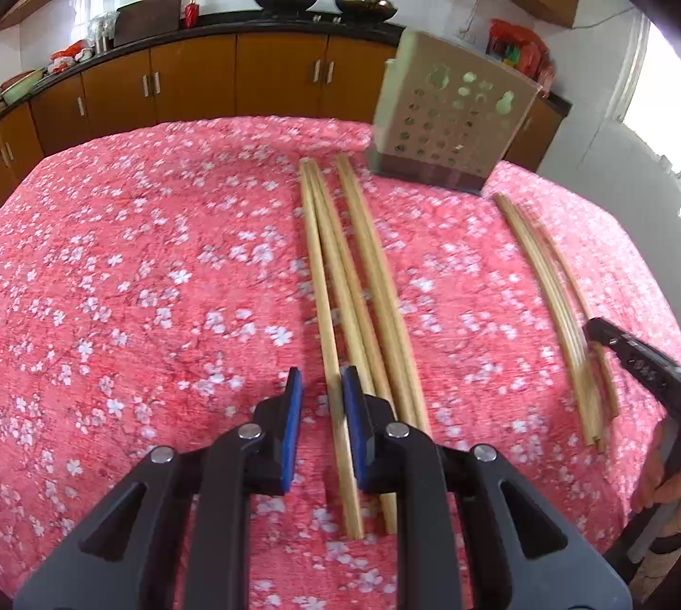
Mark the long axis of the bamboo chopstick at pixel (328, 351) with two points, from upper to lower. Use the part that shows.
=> (302, 161) and (355, 539)
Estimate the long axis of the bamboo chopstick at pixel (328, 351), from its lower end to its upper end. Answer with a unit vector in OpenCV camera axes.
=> (-0.15, -0.83, 0.53)
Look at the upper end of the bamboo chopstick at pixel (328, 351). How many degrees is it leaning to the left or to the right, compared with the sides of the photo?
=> Left by 8°
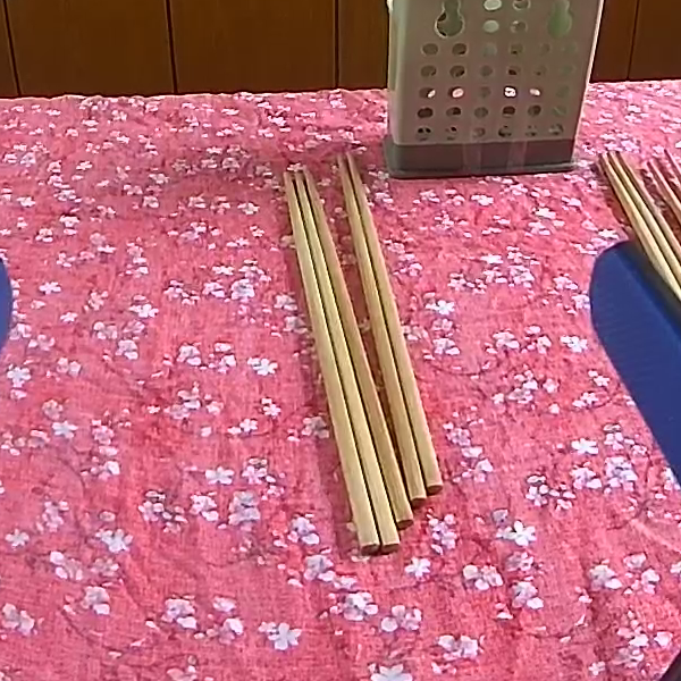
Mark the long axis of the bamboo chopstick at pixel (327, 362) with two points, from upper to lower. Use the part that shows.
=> (287, 171) and (369, 550)
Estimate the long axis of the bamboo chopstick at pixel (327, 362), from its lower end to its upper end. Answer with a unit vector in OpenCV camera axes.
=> (-0.17, -0.69, 0.70)
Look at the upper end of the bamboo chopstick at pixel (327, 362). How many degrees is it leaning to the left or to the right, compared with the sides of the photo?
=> Left by 12°
